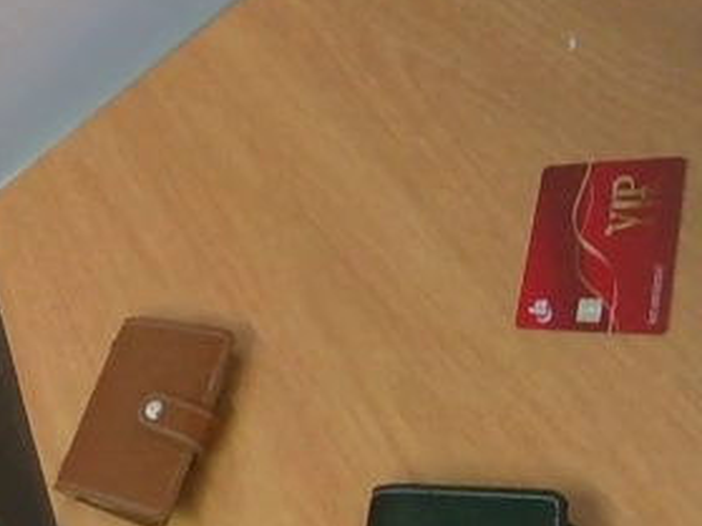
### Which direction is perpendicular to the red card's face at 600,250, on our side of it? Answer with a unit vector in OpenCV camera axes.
x=-0.39, y=-0.50, z=-0.77

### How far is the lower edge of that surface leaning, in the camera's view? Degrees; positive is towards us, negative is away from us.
32

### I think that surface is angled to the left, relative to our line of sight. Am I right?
Yes

